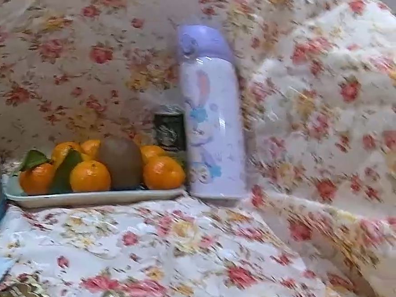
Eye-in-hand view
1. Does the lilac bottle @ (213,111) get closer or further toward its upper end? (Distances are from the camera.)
further
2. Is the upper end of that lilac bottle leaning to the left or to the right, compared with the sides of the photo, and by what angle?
4° to the left
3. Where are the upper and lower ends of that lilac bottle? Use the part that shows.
(202,25) and (215,198)
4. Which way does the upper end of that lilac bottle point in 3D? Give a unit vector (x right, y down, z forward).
(0.01, -1.00, 0.08)
